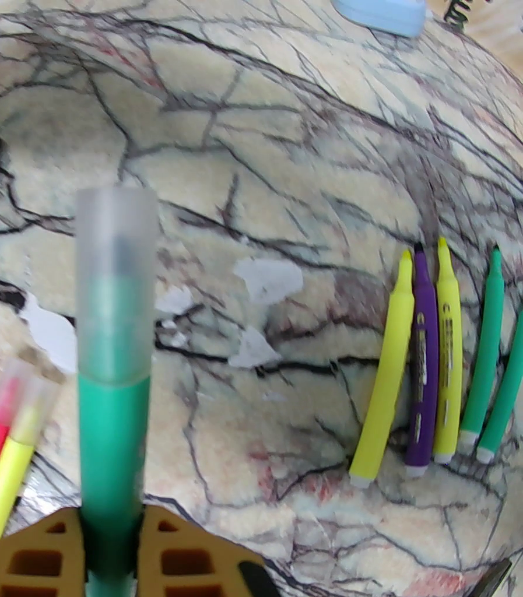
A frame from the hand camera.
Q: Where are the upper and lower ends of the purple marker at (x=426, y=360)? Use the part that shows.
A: (x=417, y=243) and (x=415, y=477)
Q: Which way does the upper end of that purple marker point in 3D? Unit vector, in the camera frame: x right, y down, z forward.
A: (0.01, -0.97, 0.24)
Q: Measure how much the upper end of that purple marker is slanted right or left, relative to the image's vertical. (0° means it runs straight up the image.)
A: 0 deg.
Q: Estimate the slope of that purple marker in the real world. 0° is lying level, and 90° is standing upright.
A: 1 deg.
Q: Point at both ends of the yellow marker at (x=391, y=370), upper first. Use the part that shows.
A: (x=406, y=250) and (x=357, y=486)
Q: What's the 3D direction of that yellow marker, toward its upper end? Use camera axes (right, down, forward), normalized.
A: (0.22, -0.95, 0.22)
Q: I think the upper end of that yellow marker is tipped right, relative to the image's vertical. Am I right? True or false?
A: True.
